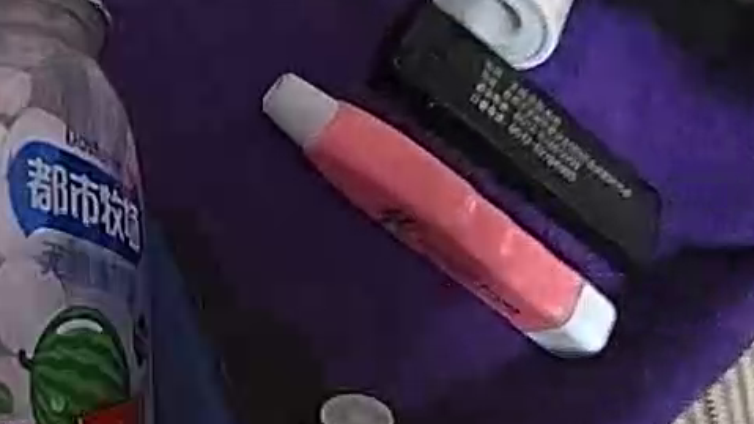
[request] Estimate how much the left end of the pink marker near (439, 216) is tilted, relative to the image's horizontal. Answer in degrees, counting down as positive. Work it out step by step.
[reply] Ends: left (272, 85); right (602, 347)
Result: -38
